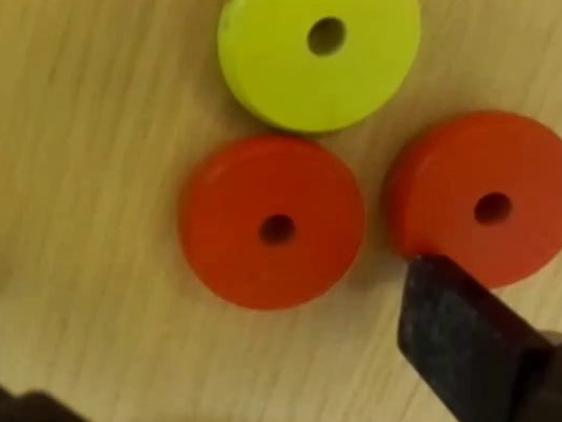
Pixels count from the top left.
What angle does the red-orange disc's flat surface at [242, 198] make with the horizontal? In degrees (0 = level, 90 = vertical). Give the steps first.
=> Normal (right, down, forward): [0.30, 0.38, -0.88]
Up: [0.30, 0.37, -0.88]
Result: 0 degrees
